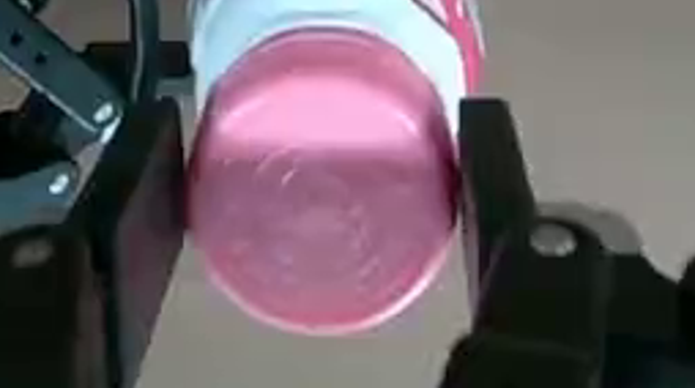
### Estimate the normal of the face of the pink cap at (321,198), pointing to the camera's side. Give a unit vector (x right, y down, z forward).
[-0.02, 0.33, -0.94]

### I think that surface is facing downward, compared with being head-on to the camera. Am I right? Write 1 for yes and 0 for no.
1

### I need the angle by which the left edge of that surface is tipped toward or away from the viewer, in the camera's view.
Away by 2°.

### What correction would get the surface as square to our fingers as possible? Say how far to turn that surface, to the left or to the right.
Turn it left by 1°.

